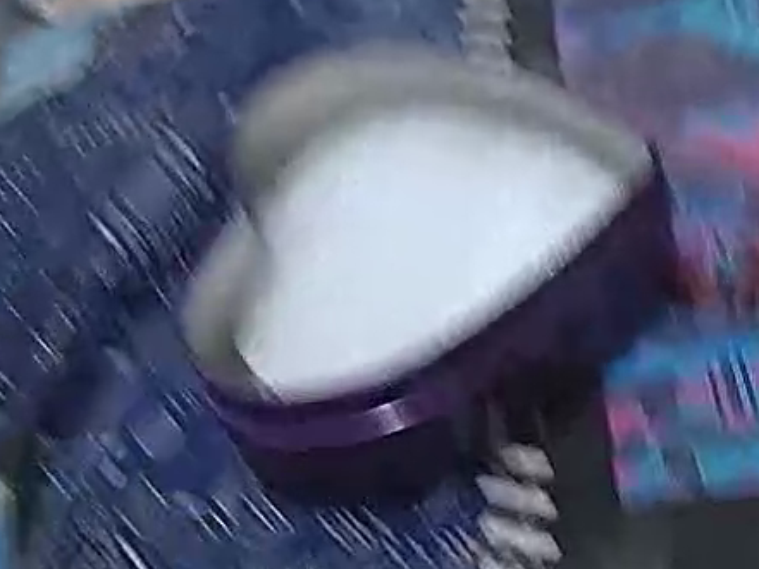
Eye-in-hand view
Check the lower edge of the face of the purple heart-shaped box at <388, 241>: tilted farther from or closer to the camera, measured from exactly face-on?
Closer.
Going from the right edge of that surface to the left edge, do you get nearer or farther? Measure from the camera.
Farther.
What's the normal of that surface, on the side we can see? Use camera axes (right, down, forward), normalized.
[-0.27, -0.64, -0.72]
